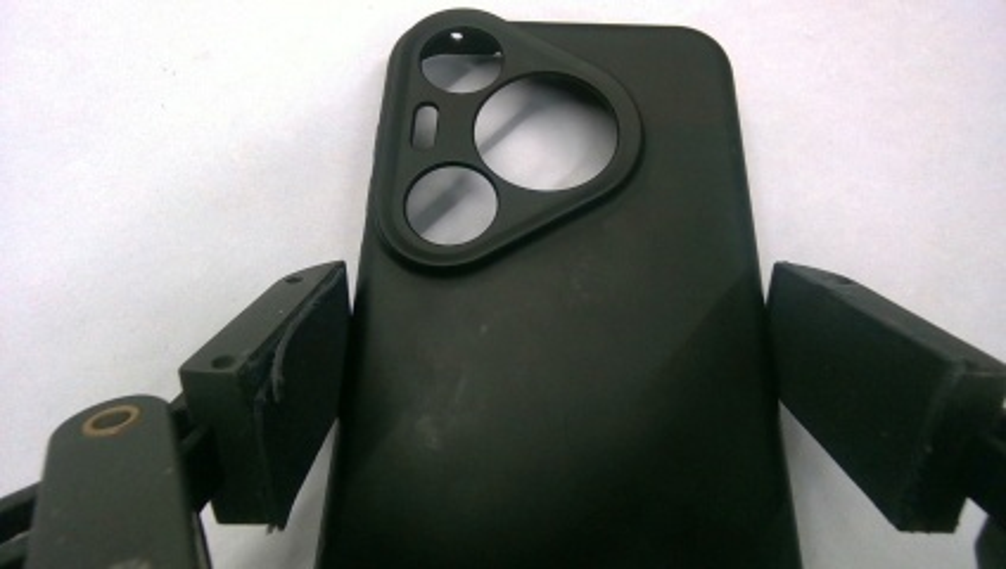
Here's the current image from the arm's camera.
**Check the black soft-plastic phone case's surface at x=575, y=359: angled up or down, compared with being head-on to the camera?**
Up

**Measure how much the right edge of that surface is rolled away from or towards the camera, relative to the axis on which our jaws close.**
1 degree away

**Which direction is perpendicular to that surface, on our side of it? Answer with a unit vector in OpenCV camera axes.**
x=0.01, y=-0.30, z=-0.95

